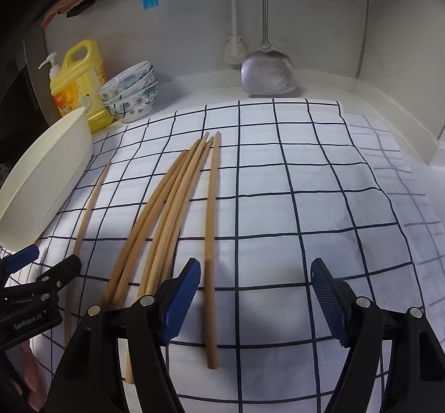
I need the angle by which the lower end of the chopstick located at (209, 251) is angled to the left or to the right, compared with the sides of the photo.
Left by 1 deg.
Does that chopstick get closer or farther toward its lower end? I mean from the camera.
Closer.
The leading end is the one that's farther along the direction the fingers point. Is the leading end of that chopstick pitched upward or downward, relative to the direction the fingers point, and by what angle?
Up by 41 deg.
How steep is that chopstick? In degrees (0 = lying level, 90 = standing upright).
0 deg.
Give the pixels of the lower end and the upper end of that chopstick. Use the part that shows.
(212, 369) and (218, 131)
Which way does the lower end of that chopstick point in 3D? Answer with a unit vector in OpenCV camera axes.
(-0.01, 0.79, -0.61)
